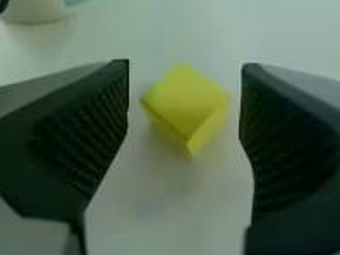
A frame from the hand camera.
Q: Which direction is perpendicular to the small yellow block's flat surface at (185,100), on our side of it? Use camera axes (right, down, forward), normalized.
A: [-0.15, -0.33, -0.93]
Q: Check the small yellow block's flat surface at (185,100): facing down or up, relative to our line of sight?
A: Up
